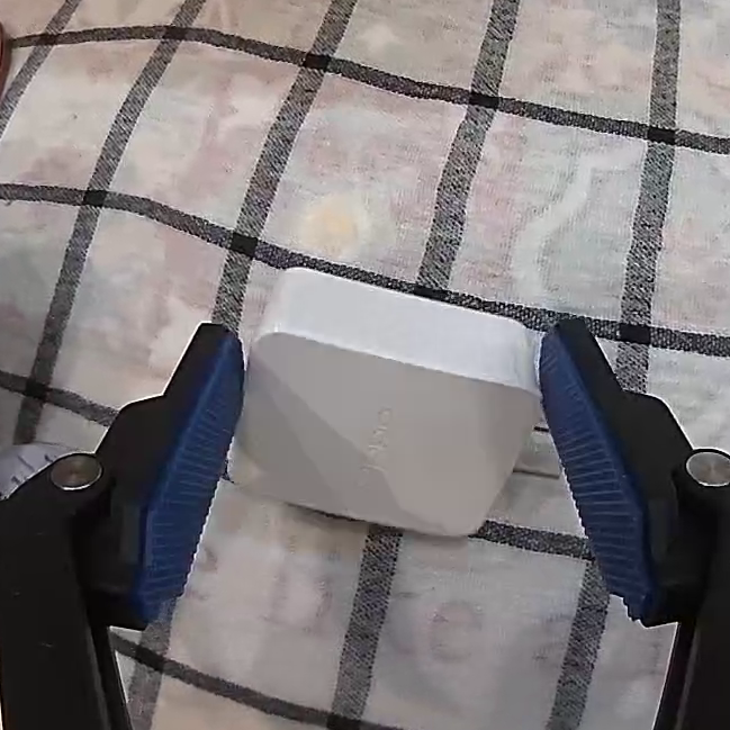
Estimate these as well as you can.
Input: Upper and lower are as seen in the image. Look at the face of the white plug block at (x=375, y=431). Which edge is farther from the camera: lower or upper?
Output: the lower edge
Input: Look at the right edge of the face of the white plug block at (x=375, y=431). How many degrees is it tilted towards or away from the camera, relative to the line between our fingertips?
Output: 3° towards the camera
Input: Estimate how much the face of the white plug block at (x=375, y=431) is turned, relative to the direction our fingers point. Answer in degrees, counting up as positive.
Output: -7
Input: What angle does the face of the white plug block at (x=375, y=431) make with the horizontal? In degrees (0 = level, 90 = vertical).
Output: 47°
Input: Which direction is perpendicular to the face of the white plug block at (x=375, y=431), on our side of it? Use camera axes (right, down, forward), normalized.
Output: [-0.09, 0.63, -0.77]
